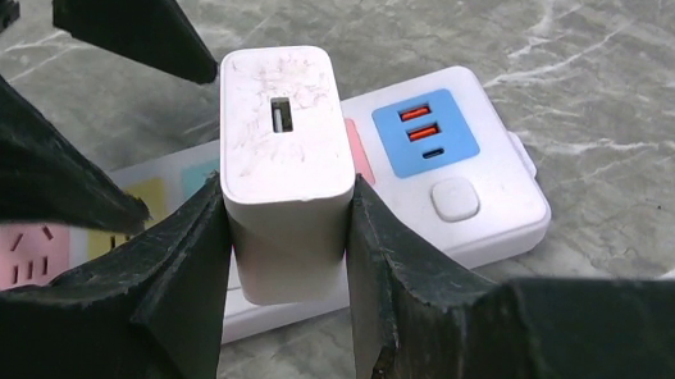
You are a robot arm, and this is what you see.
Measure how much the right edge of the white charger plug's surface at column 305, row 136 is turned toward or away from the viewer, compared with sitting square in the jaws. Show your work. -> Normal (right, down, forward): (0.06, -0.57, -0.82)
Line between the fingertips: (1.00, 0.00, 0.05)
Result: Away from the viewer by 1 degree
